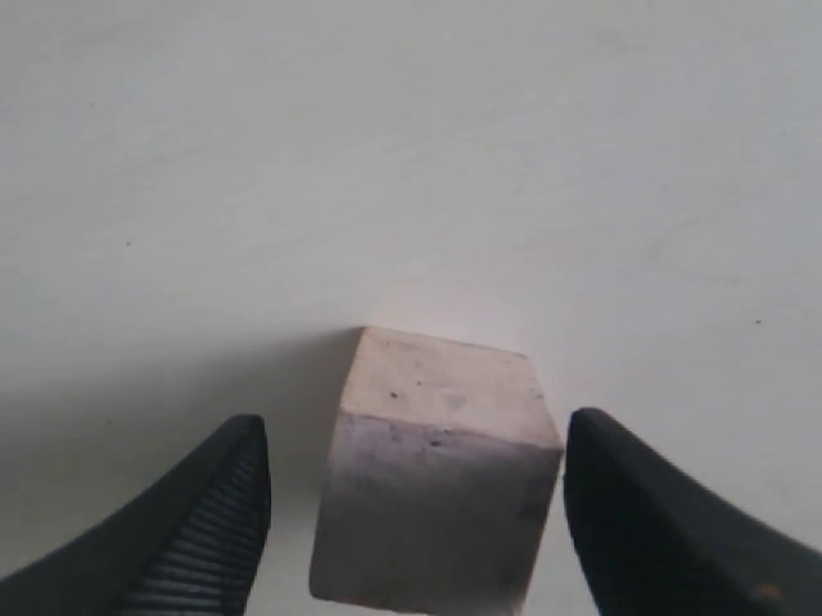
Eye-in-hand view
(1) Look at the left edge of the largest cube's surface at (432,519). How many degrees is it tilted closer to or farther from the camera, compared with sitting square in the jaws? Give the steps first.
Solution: Normal (right, down, forward): [-0.05, 0.30, -0.95]
Line between the fingertips: [1.00, 0.02, 0.02]
Result: Farther by 4 deg.
